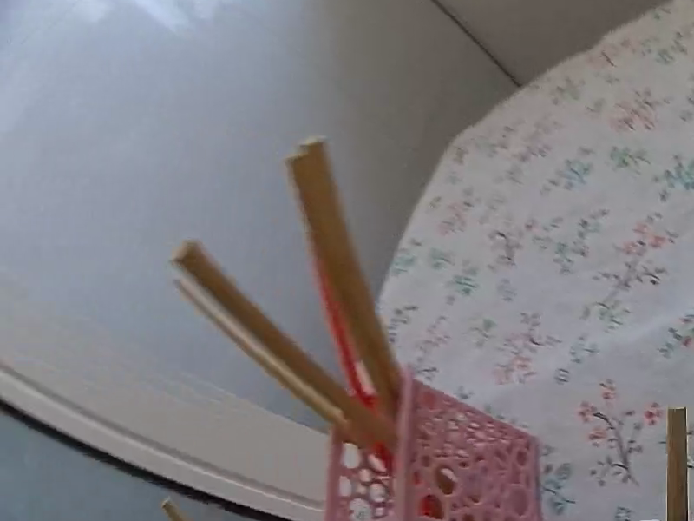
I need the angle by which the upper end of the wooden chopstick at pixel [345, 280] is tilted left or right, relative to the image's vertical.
20 degrees left
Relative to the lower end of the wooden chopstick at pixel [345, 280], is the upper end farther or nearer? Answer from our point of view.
nearer
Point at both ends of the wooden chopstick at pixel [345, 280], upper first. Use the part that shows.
[302, 143] and [402, 413]
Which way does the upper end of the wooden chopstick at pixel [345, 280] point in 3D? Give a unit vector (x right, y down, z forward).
[-0.33, -0.83, -0.45]
